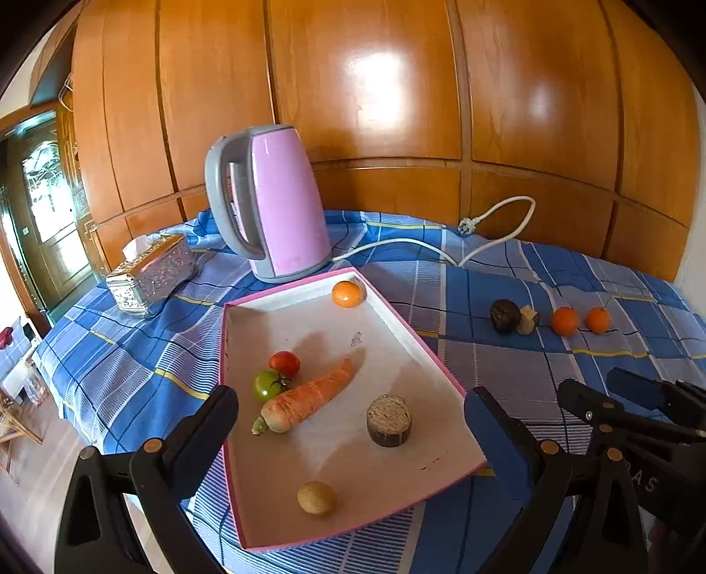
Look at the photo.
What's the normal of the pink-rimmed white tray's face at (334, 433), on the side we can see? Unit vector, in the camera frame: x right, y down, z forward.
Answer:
[-0.08, -0.85, -0.52]
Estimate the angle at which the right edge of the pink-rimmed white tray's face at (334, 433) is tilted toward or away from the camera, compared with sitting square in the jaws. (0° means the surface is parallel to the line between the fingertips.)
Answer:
Toward the camera by 5 deg.
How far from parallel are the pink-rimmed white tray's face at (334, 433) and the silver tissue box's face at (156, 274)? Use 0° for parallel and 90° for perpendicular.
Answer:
87 deg.
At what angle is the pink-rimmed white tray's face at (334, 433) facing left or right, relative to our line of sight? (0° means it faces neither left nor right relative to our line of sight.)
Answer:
Left by 8 deg.
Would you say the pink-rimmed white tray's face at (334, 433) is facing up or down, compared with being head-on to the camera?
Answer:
Up.
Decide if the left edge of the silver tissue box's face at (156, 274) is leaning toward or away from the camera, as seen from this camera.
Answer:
Toward the camera.
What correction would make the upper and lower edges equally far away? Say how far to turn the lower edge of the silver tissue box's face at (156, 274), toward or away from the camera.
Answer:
Turn it away from the camera by 4 deg.
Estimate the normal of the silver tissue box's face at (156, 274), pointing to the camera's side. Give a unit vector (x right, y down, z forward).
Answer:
[0.97, 0.00, -0.23]
